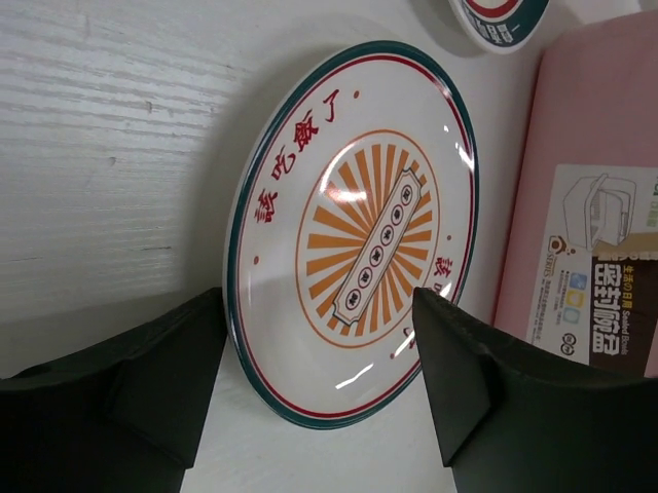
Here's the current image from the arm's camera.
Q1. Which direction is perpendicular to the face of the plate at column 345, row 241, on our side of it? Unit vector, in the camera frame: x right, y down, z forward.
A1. [0.70, 0.20, -0.68]

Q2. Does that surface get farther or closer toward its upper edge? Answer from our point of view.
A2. closer

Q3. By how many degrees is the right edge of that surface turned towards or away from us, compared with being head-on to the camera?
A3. 48 degrees away

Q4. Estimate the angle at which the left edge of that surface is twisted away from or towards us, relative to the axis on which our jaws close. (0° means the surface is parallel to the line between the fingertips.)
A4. 45 degrees towards

